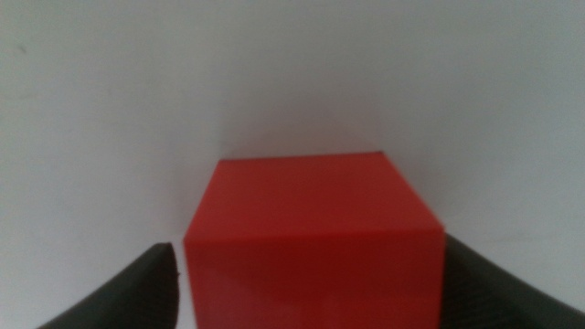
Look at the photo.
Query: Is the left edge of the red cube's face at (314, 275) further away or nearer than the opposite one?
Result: nearer
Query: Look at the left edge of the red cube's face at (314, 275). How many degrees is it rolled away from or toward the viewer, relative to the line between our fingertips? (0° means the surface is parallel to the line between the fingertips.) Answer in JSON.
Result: {"direction": "toward", "degrees": 6}
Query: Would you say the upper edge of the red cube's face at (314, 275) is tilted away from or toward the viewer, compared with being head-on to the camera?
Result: toward
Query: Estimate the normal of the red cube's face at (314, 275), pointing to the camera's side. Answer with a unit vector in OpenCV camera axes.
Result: [0.11, 0.26, -0.96]
